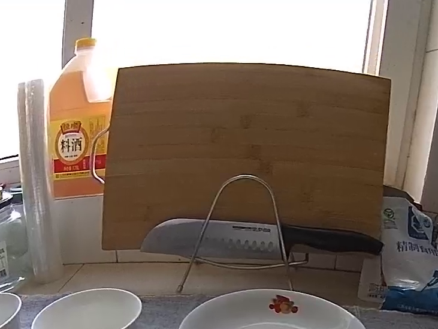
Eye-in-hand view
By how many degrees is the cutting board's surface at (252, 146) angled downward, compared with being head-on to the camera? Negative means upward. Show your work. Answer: Normal (right, down, forward): x=-0.08, y=-0.16, z=-0.98
Result: -12
